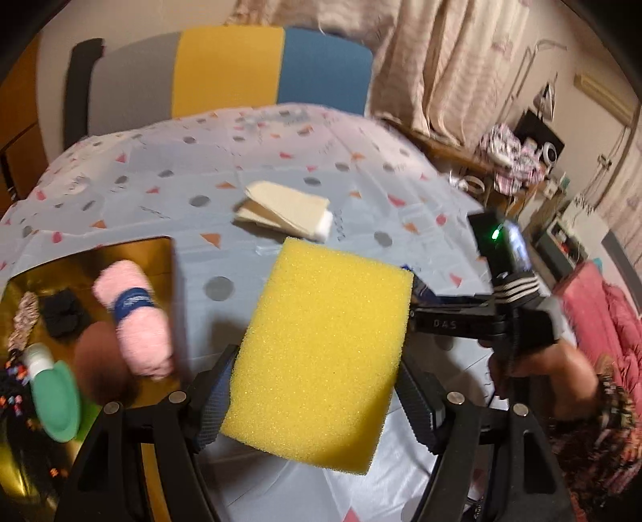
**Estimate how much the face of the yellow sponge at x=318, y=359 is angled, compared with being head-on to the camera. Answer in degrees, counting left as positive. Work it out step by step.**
Normal (right, down, forward): (0.07, -0.52, -0.85)
Result: -4

